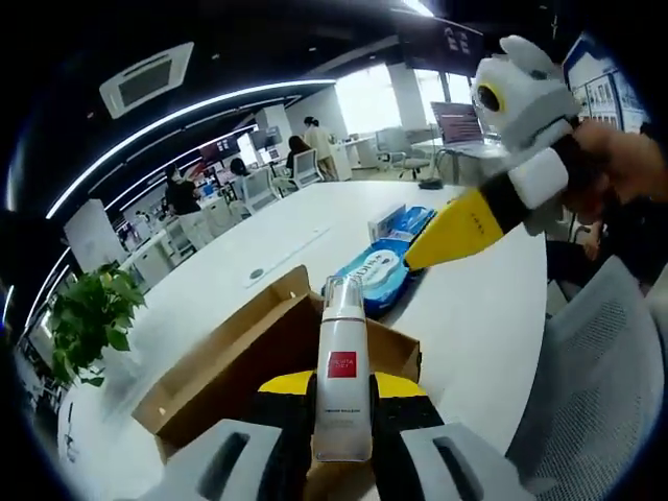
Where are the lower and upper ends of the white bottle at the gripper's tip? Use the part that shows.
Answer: (343, 461) and (343, 276)
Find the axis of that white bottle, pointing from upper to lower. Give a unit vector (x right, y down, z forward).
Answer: x=-0.03, y=0.69, z=-0.72
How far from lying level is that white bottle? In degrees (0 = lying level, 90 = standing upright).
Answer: 12°
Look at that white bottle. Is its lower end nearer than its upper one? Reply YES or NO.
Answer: YES
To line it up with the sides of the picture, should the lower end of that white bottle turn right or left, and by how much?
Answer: 0°
